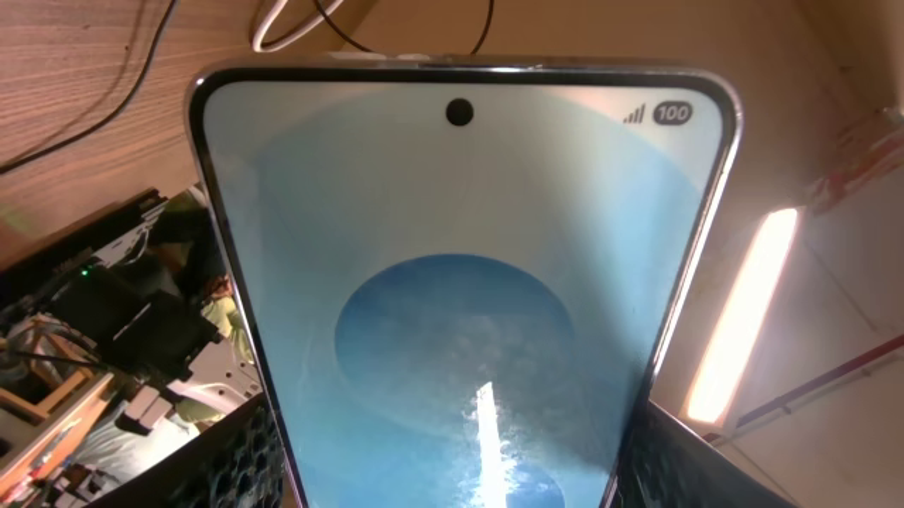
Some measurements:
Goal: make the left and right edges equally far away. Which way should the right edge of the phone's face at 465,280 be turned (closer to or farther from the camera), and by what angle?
0 deg
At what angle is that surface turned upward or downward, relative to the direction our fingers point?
2 deg down
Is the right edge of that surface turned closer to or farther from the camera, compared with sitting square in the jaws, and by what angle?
1 deg closer
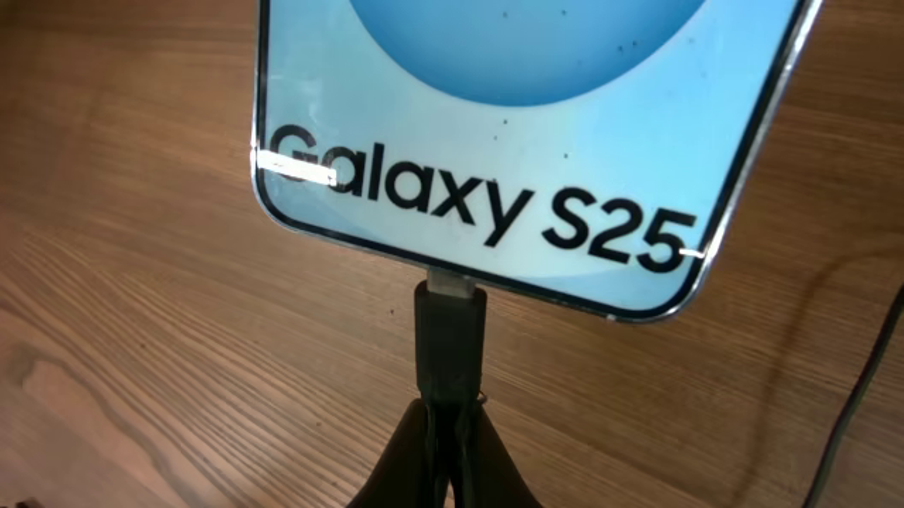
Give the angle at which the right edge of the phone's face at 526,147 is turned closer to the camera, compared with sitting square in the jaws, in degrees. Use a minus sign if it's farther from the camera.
14
